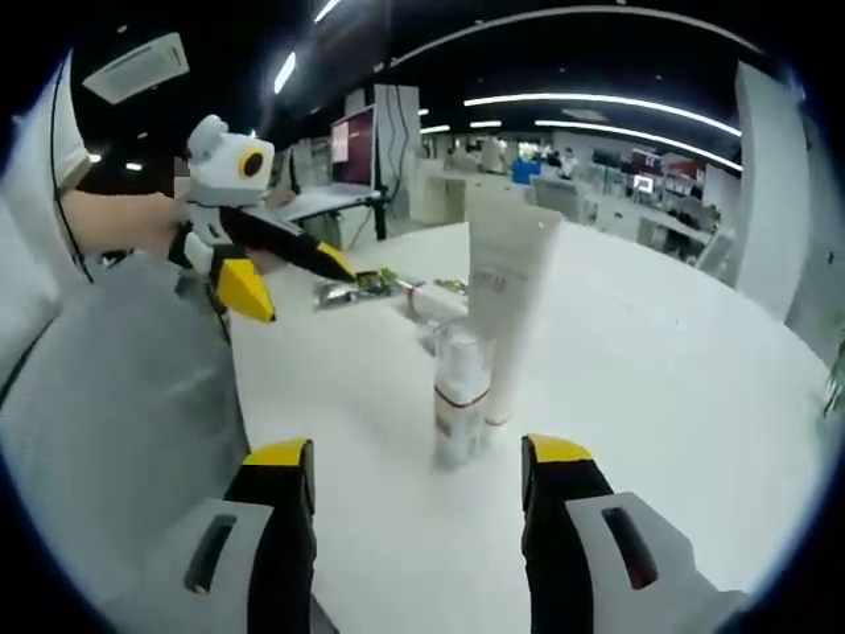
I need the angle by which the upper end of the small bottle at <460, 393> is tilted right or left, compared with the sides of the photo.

4 deg right

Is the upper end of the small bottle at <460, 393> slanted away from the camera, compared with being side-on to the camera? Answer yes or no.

no

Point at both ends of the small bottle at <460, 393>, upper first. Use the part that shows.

<464, 320> and <454, 466>

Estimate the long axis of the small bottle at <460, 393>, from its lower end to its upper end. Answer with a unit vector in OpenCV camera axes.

(-0.03, -0.92, -0.40)

